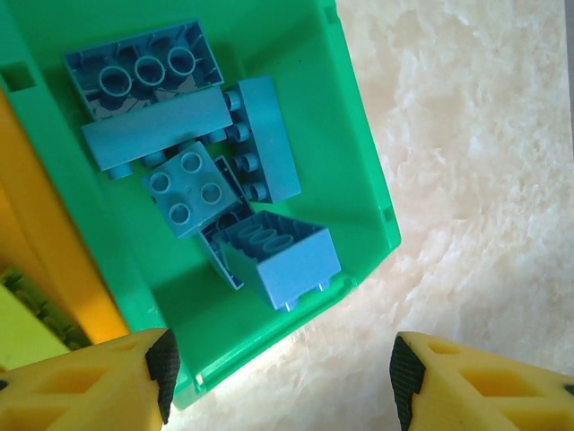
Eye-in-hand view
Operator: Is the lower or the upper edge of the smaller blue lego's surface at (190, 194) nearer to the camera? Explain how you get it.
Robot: Normal (right, down, forward): x=0.13, y=-0.12, z=-0.98
Result: lower
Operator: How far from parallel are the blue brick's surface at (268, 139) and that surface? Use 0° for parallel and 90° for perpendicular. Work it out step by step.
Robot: Normal (right, down, forward): x=0.49, y=0.07, z=-0.87
Other normal: x=0.13, y=-0.12, z=-0.98
Result: 25°
